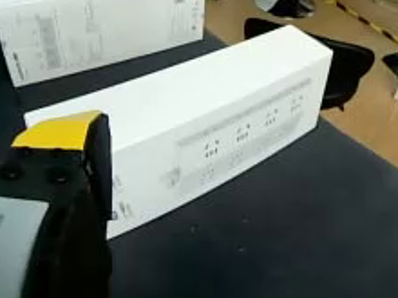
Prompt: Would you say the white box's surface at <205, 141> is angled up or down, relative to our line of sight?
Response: down

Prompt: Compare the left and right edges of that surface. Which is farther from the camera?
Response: right

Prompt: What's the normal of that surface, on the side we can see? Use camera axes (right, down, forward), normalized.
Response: [0.56, 0.62, -0.55]

